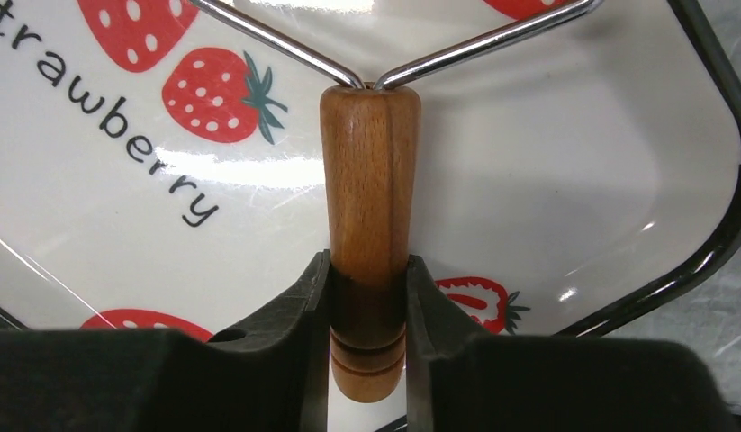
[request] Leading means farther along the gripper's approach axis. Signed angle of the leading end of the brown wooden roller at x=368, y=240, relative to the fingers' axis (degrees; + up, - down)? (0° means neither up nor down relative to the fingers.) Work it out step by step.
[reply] Ends: upper x=368, y=86; lower x=369, y=401
Axis, lower to upper (right, down, forward): x=0.00, y=-0.92, z=-0.40
Fingers: x=0.03, y=-0.77, z=0.64
Result: 63
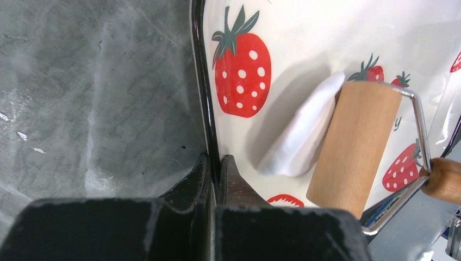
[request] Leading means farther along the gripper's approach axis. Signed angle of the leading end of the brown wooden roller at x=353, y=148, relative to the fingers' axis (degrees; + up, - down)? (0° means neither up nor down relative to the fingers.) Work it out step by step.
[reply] Ends: upper x=374, y=82; lower x=332, y=211
Axis, lower to upper (right, down, forward): x=0.28, y=-0.96, z=-0.05
Fingers: x=0.01, y=-0.77, z=0.64
Result: 42
